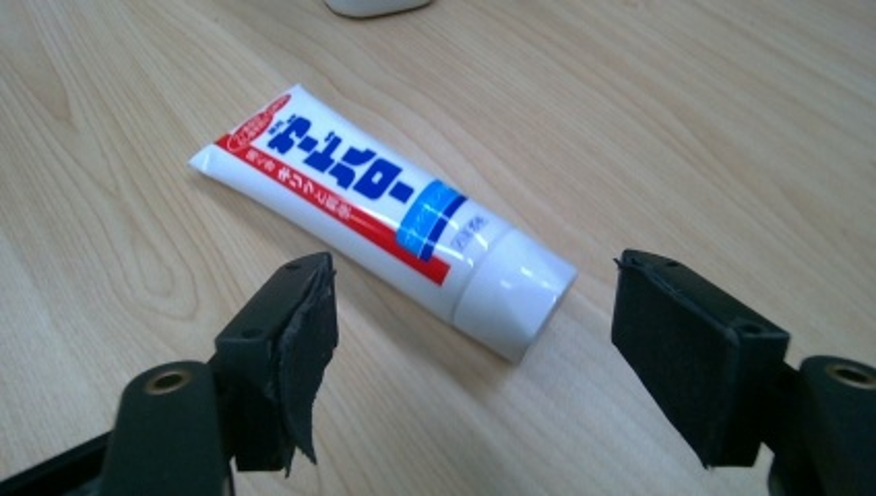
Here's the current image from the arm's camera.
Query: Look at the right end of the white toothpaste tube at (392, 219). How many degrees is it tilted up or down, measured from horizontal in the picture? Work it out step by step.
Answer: Ends: right (548, 320); left (222, 108)
Result: 33 deg down
